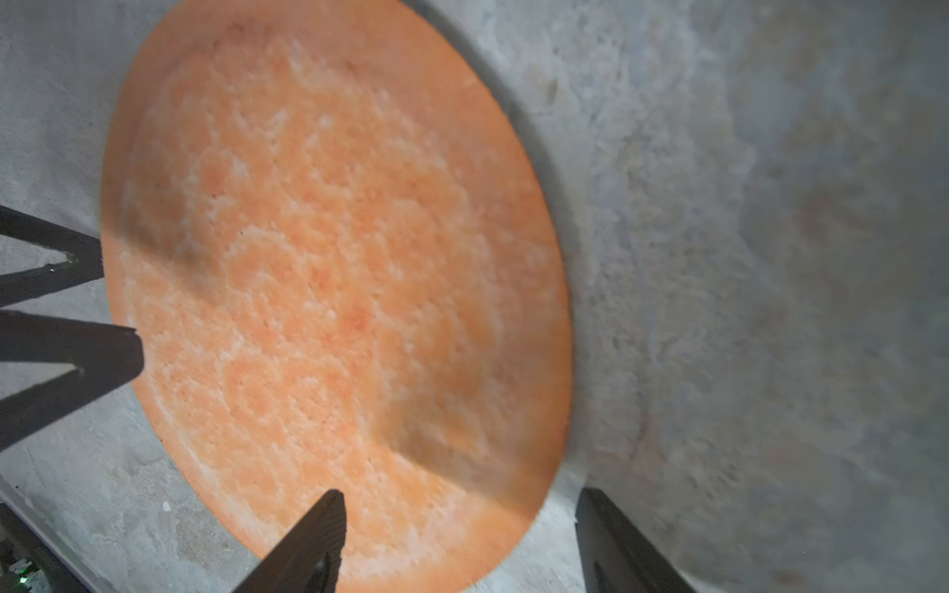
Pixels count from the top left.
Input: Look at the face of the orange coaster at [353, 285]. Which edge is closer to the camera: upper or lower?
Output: The upper edge
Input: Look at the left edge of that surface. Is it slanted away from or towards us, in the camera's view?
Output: Away from us
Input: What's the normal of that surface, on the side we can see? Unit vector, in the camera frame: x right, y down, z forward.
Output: (-0.32, 0.18, -0.93)
